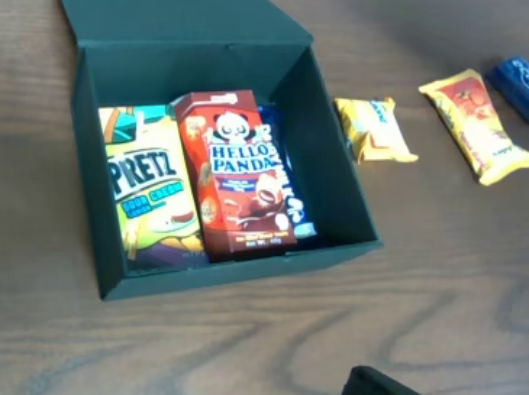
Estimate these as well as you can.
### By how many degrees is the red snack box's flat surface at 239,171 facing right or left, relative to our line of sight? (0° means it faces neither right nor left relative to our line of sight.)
26° right

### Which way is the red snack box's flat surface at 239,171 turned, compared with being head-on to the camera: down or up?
Up

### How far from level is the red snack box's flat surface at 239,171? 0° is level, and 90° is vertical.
1°

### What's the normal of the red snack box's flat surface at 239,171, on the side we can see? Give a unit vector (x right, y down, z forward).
x=0.45, y=-0.36, z=-0.82

